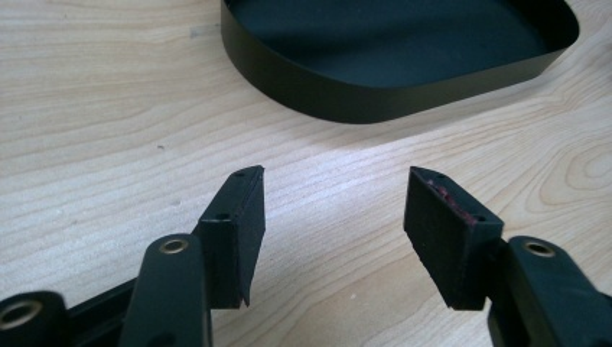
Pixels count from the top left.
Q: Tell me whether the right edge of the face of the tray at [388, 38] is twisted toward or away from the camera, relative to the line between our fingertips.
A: Away from the camera
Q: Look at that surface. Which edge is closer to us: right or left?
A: The left edge
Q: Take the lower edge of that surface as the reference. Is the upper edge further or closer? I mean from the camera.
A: Further
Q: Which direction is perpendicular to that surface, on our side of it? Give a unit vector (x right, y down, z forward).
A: [0.22, -0.50, -0.84]
